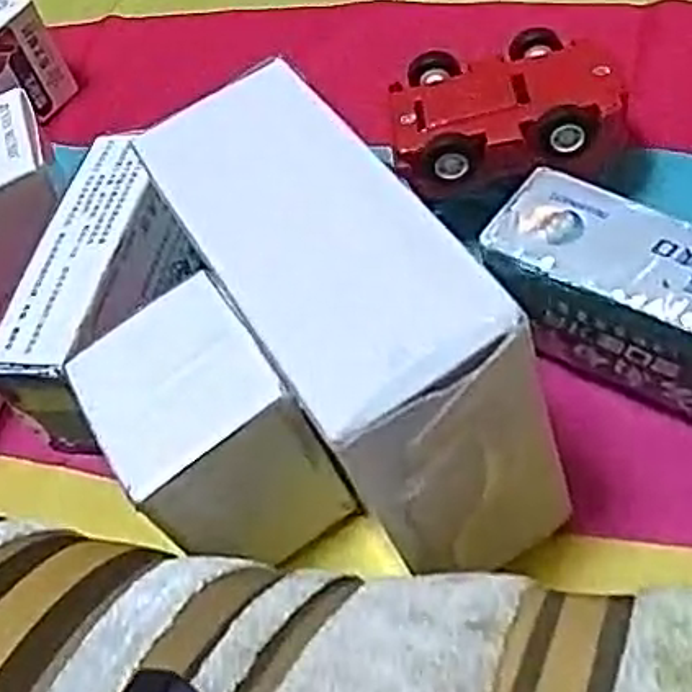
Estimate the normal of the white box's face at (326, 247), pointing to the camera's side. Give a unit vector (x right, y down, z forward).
[-0.29, -0.56, -0.78]

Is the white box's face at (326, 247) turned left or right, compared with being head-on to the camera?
left

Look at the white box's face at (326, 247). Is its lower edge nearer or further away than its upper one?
nearer

